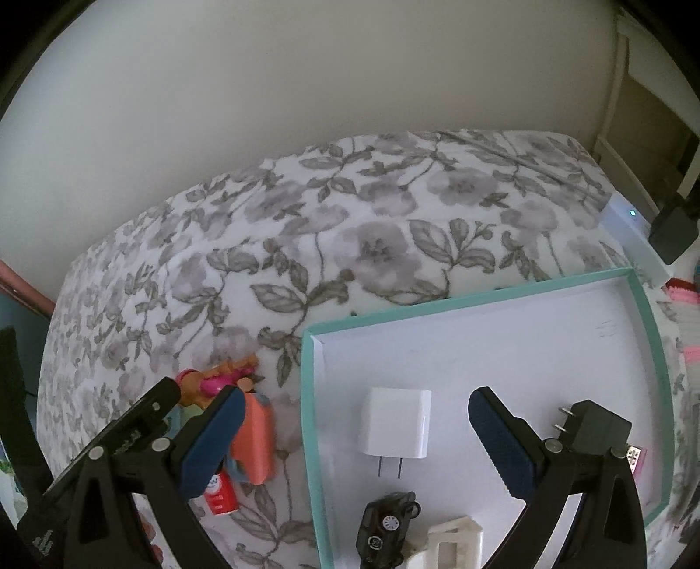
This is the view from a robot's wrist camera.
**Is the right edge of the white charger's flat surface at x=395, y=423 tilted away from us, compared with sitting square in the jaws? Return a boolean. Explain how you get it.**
Normal (right, down, forward): [-0.20, -0.47, -0.86]
Line between the fingertips: [1.00, 0.00, -0.02]
Result: False

